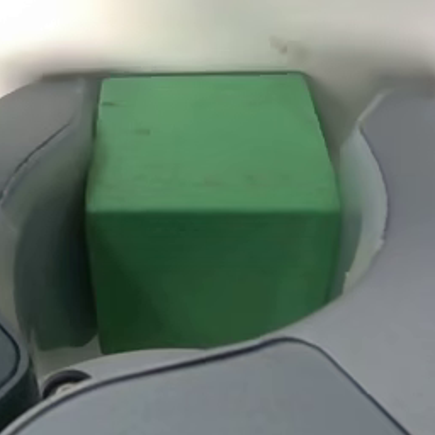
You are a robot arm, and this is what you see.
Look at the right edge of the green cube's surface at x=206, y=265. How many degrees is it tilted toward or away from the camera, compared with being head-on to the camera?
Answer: Away from the camera by 4°
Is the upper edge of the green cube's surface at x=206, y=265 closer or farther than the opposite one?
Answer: Closer
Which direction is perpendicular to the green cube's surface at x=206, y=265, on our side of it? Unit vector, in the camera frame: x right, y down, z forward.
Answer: [0.07, 0.59, -0.81]
